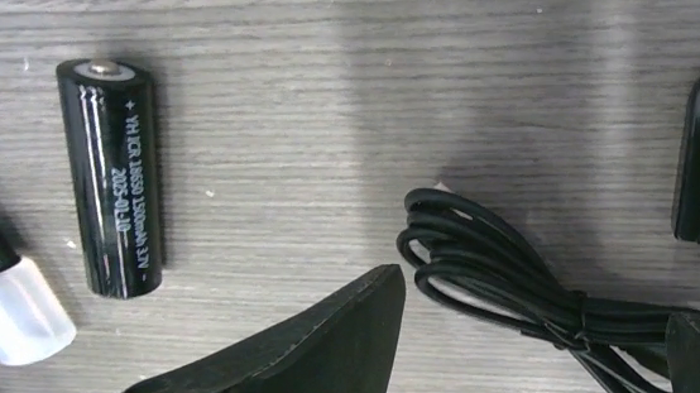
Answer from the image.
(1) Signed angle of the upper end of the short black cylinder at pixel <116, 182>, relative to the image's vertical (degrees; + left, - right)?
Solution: 6
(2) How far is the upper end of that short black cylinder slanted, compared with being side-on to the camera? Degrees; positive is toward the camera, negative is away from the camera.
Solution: 30
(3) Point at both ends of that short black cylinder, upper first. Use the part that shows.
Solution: <103, 60> and <128, 298>
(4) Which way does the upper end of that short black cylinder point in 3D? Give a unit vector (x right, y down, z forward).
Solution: (0.13, -0.87, -0.48)
